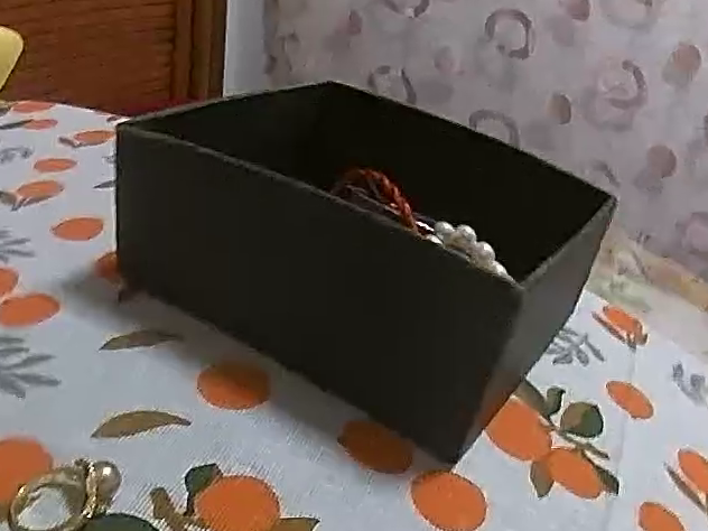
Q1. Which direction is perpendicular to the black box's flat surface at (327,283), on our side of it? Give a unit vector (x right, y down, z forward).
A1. x=-0.51, y=0.32, z=-0.80

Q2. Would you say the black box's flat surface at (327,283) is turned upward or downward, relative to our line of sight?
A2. Down.

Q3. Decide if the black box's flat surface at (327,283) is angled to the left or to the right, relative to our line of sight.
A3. Left.

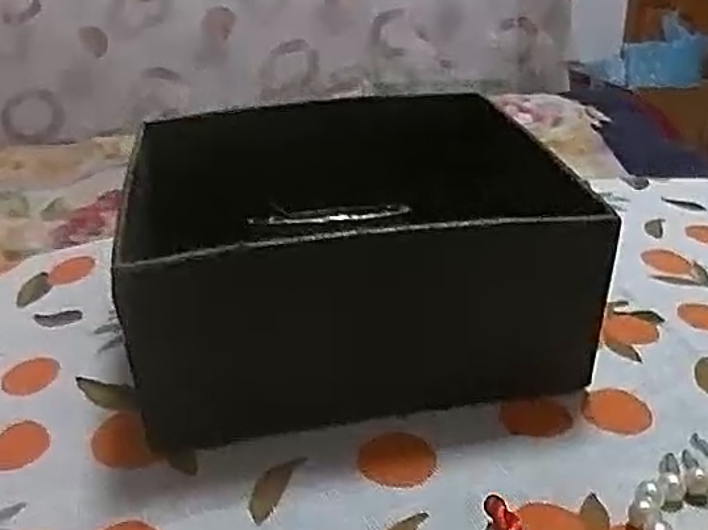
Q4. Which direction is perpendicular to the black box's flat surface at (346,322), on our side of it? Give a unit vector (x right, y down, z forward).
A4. x=0.18, y=0.46, z=-0.87

